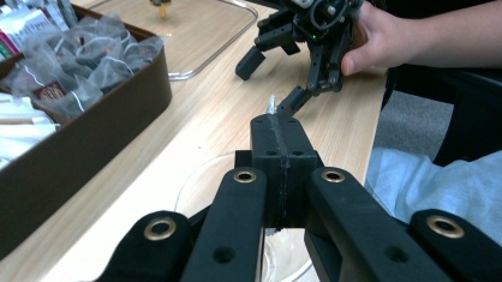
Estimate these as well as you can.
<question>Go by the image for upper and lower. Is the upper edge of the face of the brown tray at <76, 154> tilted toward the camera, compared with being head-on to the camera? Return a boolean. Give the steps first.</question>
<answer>Normal (right, down, forward): x=0.88, y=0.40, z=-0.24
Result: true</answer>
